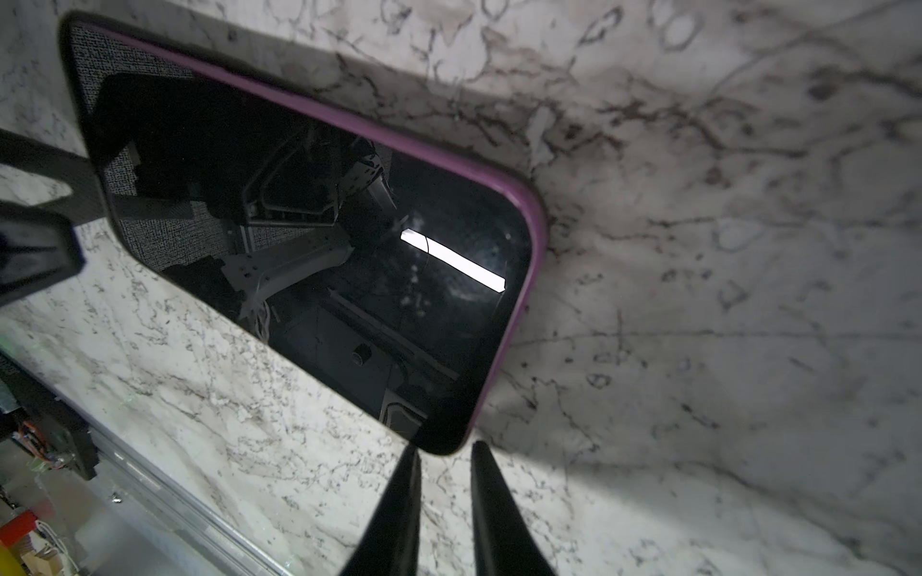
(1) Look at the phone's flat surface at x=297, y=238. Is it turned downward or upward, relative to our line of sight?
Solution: Downward.
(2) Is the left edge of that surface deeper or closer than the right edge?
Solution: Deeper.
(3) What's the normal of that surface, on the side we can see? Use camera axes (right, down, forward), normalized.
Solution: [-0.31, 0.38, -0.87]
